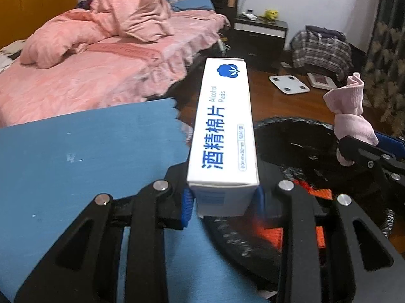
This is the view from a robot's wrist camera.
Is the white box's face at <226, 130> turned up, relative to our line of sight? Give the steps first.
Normal (right, down, forward): x=-0.05, y=-0.55, z=-0.83
Result: yes
